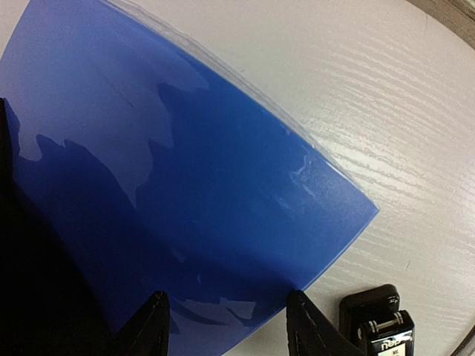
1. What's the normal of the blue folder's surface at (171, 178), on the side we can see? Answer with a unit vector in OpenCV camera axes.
[-0.08, 0.16, -0.98]
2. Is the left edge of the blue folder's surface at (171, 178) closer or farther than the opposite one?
farther
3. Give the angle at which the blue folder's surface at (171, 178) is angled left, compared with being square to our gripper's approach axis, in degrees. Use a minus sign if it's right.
6
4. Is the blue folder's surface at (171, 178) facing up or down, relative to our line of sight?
down
